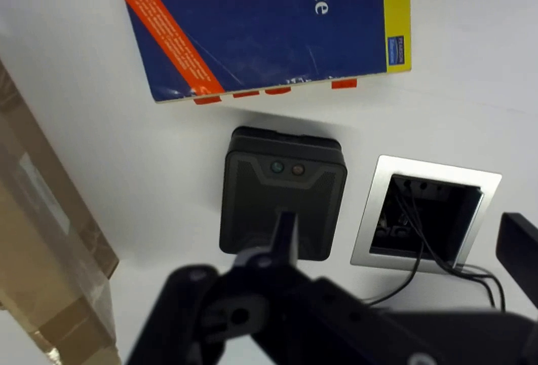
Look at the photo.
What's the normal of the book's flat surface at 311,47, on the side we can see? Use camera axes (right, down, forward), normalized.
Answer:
x=-0.07, y=0.37, z=-0.93
